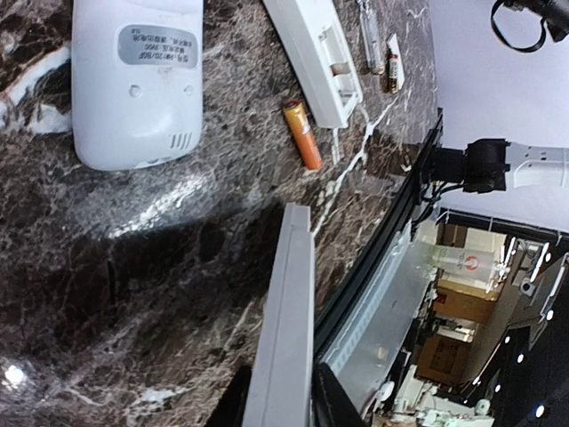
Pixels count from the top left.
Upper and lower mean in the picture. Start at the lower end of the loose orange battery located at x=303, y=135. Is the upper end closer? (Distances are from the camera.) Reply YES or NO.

YES

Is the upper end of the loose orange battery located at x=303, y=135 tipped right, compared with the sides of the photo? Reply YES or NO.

NO

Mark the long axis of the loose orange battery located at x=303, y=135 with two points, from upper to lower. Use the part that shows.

x=289, y=100 and x=316, y=170

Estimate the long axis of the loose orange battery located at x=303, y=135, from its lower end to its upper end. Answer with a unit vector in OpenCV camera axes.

x=-0.34, y=-0.67, z=-0.66

